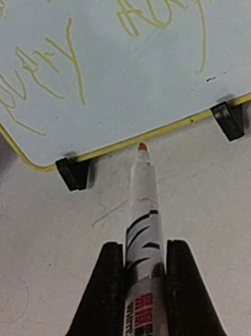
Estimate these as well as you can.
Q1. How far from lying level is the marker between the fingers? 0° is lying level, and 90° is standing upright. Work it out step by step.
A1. Ends: upper 143,143; lower 145,335
Axis, lower to upper (right, down, forward): (0.04, -0.48, 0.88)
Up: (-0.57, -0.35, -0.74)
Result: 30 deg

